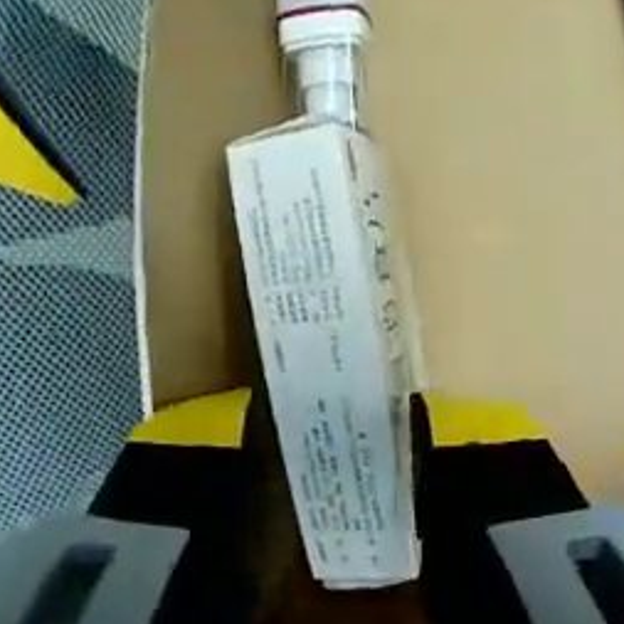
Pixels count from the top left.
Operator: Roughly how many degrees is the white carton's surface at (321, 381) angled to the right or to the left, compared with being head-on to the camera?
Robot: 15 deg to the left.
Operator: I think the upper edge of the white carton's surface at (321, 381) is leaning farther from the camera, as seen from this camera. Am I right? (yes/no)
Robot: No.
